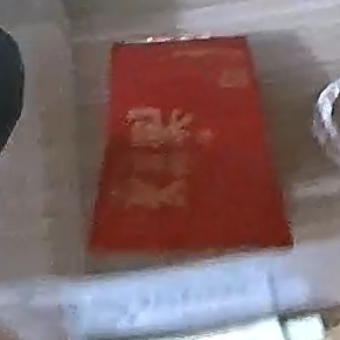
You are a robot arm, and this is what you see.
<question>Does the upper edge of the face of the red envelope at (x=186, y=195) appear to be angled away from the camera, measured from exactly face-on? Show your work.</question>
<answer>Normal (right, down, forward): [-0.03, -0.83, -0.56]
Result: yes</answer>
